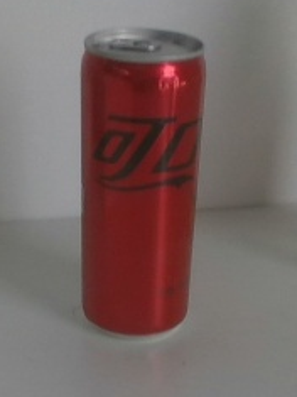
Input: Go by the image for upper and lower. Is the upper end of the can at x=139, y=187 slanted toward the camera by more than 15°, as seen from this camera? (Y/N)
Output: Y
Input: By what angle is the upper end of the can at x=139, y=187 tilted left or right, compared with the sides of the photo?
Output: 1° right.
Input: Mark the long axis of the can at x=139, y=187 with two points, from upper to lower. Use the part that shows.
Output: x=143, y=30 and x=135, y=335
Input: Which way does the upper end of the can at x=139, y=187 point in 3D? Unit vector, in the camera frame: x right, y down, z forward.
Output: [0.03, -0.87, -0.49]
